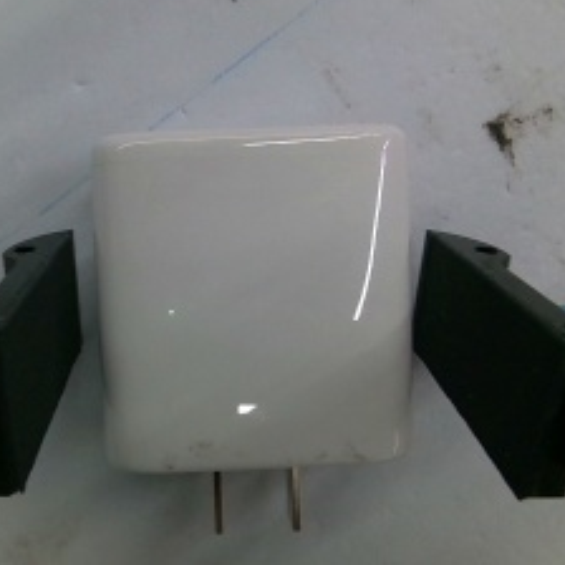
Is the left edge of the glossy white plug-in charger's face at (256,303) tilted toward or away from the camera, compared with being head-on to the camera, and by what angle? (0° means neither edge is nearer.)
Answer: Toward by 5 degrees.
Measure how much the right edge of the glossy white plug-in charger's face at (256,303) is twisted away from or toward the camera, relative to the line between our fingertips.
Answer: Toward by 1 degree.
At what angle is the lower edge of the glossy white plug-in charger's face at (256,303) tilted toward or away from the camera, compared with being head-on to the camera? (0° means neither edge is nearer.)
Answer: Away by 5 degrees.
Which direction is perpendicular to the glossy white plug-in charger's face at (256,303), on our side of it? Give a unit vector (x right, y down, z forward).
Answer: (0.13, 0.05, -0.99)
